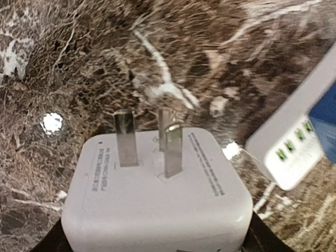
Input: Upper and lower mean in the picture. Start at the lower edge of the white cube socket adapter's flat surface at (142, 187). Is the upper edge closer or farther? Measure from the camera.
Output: Farther
